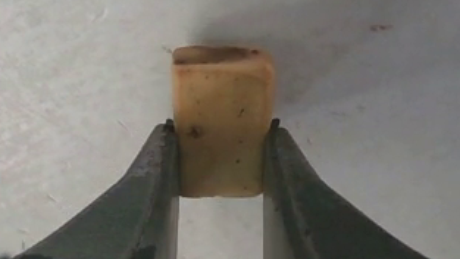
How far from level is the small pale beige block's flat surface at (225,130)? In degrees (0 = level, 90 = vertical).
8 deg.
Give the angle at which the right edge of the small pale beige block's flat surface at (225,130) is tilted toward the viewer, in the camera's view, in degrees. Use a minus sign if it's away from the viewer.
0
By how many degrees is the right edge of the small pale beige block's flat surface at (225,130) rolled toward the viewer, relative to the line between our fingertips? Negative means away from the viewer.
0
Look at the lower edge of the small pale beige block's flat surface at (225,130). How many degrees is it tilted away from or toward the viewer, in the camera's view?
Away by 24 deg.
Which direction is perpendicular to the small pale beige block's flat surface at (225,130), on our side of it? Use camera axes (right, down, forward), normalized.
[0.01, 0.40, -0.91]
